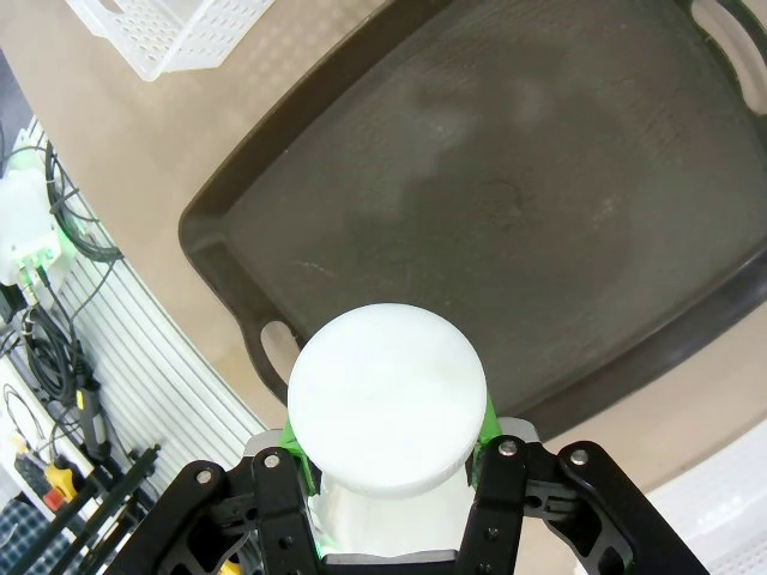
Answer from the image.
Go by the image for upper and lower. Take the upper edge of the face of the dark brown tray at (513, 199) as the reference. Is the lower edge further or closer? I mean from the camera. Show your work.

Normal (right, down, forward): [-0.23, 0.36, -0.90]
Result: Further.

